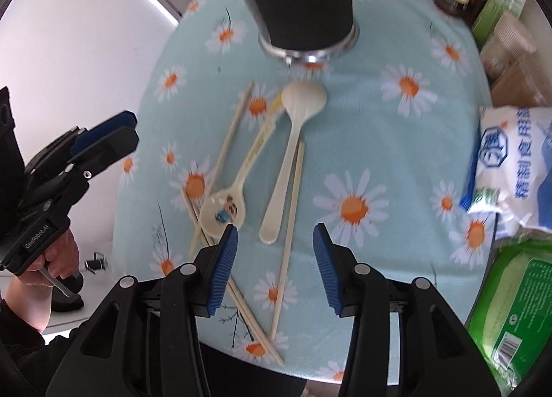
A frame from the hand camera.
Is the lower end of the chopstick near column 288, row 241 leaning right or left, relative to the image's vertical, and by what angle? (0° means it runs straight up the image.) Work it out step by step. Ends: lower column 271, row 339; upper column 301, row 141
Result: 9° left
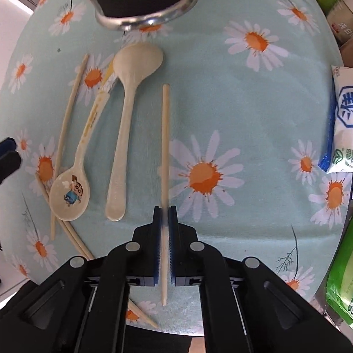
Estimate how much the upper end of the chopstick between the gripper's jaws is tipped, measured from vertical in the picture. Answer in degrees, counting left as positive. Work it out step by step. Ends: upper column 165, row 84; lower column 164, row 305
Result: 0
